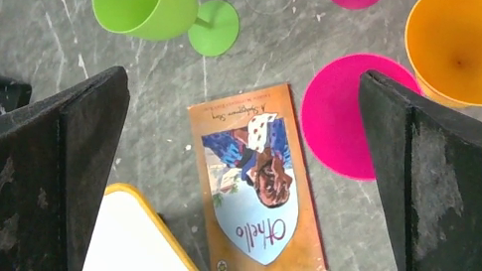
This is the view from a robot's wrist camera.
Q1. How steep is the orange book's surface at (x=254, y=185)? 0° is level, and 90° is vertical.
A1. 3 degrees.

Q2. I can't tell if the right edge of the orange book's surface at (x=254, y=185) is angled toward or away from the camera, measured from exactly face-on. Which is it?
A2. Toward the camera.

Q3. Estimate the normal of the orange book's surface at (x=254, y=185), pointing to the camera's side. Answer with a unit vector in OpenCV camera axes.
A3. [-0.38, 0.04, -0.92]

